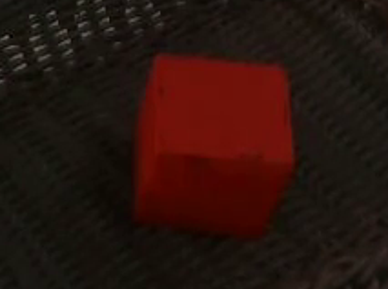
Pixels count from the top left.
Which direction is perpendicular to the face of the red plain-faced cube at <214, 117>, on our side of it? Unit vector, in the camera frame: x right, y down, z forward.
(0.16, -0.60, -0.78)

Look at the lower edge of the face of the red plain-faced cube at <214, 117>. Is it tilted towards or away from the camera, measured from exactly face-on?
Towards

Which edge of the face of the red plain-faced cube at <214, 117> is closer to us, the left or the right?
Left

